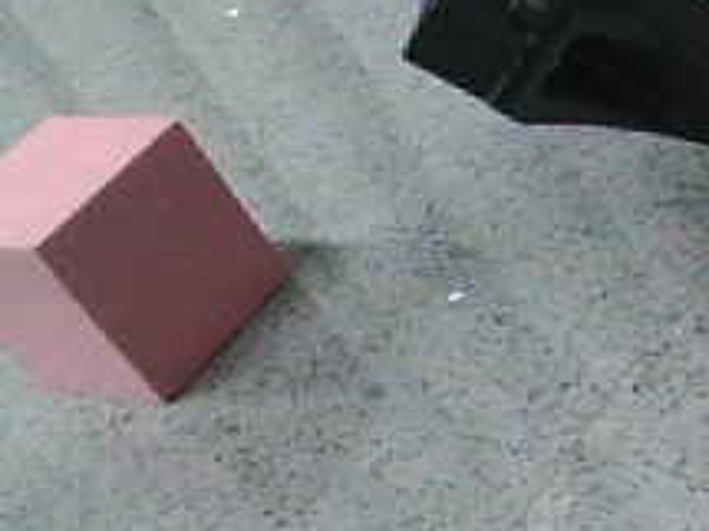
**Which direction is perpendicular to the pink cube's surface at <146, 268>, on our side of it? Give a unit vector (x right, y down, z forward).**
x=0.63, y=0.07, z=-0.77

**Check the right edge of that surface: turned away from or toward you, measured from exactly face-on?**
away

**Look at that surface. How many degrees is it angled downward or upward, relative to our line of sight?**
4° down

